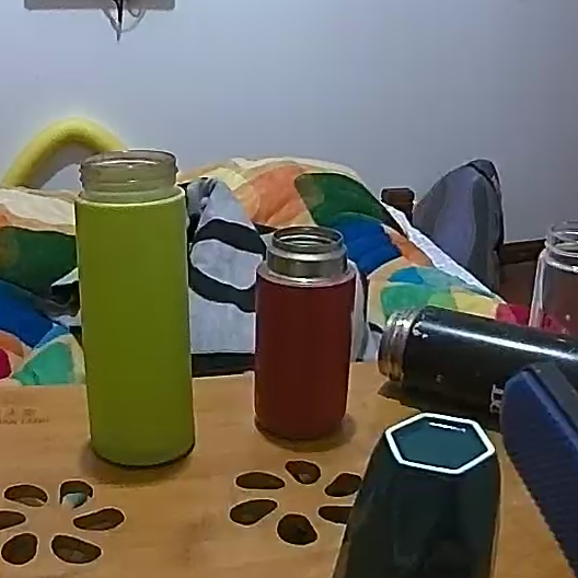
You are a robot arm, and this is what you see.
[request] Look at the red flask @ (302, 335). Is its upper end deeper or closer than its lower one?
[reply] Closer
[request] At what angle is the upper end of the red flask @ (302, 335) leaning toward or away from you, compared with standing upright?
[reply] Away by 3°
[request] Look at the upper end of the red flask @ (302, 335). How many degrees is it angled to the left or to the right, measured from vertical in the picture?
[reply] Right by 2°
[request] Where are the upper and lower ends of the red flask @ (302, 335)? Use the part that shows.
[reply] (306, 226) and (297, 443)
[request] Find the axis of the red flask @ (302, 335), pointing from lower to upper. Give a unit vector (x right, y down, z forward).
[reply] (0.02, -0.95, -0.32)
